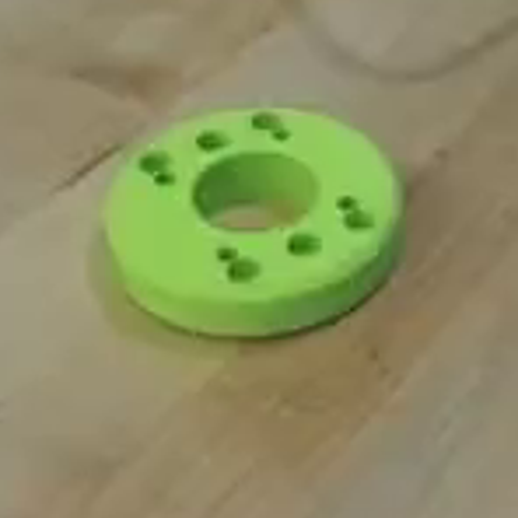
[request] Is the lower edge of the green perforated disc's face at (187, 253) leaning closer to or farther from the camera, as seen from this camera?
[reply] closer
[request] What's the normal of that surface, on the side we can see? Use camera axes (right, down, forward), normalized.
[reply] x=-0.07, y=-0.71, z=-0.70
